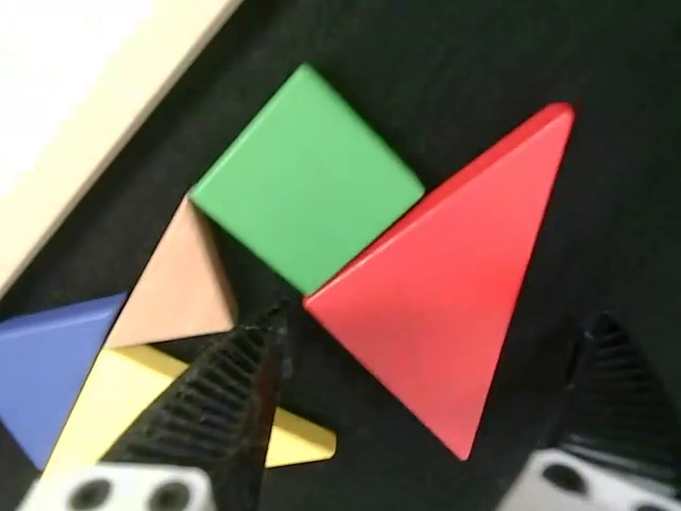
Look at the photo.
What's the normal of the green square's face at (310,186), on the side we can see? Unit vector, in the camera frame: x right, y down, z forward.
[0.01, 0.47, -0.88]
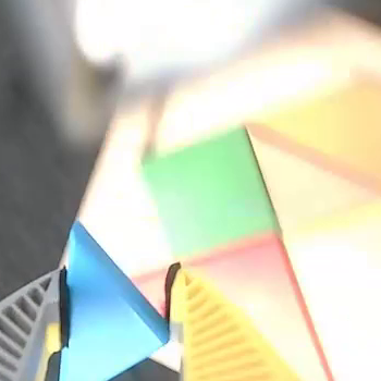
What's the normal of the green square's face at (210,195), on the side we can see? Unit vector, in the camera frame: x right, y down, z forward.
[-0.06, 0.15, -0.99]
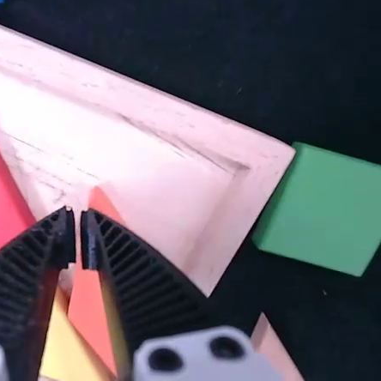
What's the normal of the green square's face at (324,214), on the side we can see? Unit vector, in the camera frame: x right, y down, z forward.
[0.13, 0.42, -0.90]
